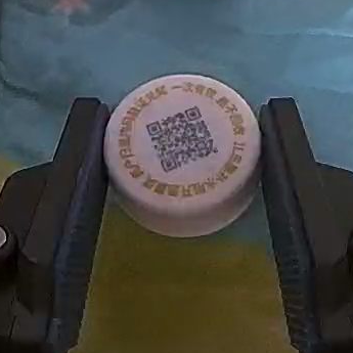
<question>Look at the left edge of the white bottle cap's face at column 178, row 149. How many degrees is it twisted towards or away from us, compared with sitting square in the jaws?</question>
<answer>6 degrees away from us.</answer>
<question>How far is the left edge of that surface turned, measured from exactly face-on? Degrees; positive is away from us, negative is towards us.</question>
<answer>7</answer>
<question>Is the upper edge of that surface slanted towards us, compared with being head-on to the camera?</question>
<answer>Nope.</answer>
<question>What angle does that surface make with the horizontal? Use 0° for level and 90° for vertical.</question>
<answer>1 degree.</answer>
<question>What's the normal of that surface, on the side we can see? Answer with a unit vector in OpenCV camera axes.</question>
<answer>(-0.12, -0.33, -0.94)</answer>
